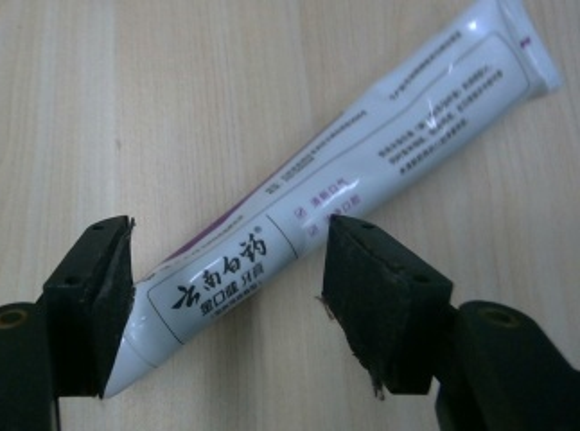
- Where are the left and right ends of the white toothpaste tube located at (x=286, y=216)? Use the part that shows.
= (x=88, y=372) and (x=538, y=18)
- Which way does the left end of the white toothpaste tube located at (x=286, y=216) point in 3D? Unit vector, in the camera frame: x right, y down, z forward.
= (-0.73, 0.59, -0.34)
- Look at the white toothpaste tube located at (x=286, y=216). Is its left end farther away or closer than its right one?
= Closer.
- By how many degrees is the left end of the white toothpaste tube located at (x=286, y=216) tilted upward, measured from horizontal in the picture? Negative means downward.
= -38
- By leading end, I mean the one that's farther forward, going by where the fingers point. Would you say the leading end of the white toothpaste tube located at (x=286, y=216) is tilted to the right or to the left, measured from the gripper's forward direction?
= To the right.
